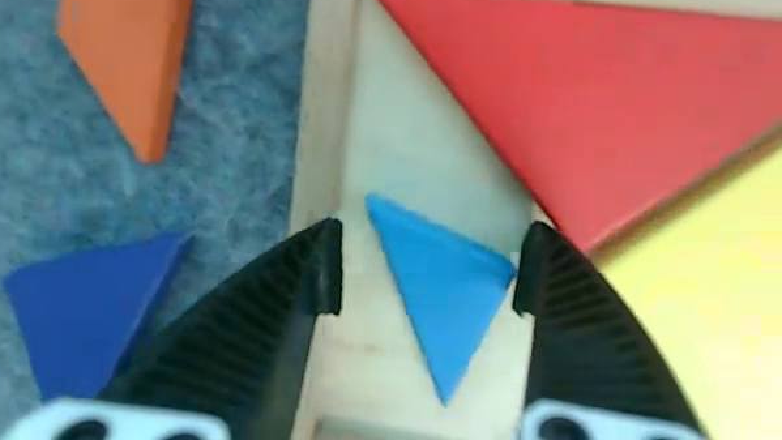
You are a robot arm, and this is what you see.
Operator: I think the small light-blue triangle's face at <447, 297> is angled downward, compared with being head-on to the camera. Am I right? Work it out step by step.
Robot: Normal (right, down, forward): x=-0.13, y=0.23, z=-0.96
Result: yes
